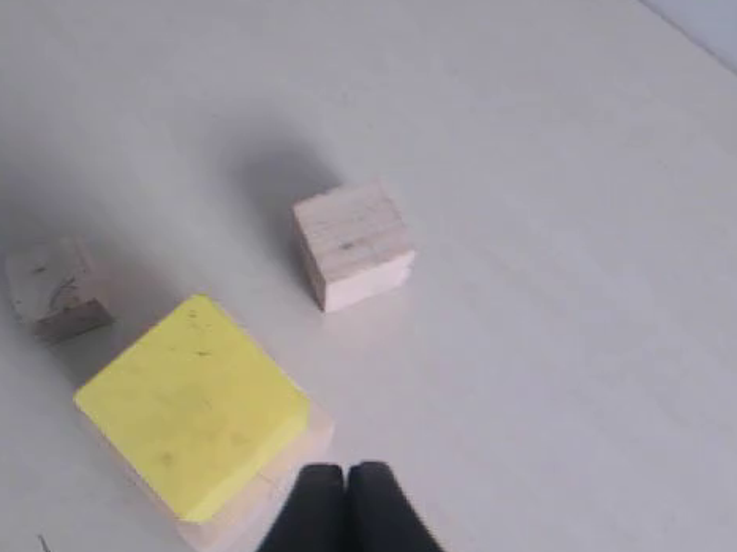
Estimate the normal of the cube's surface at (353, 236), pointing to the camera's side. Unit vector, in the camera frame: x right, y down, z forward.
x=0.05, y=-0.34, z=-0.94
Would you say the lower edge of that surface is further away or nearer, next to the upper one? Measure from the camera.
nearer
